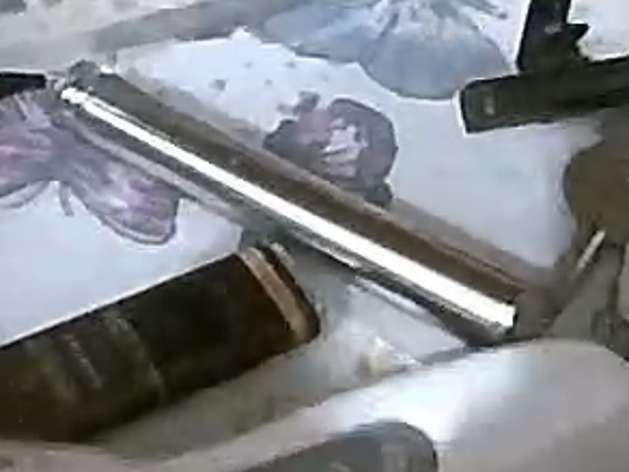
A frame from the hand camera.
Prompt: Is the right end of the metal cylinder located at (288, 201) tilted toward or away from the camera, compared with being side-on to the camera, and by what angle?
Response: toward by 16 degrees

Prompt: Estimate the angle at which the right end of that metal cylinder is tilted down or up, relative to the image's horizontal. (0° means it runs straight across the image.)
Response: down by 27 degrees

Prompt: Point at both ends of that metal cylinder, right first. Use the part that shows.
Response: (521, 316) and (55, 82)

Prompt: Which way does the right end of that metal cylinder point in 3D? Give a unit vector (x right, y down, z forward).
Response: x=0.86, y=0.44, z=-0.24

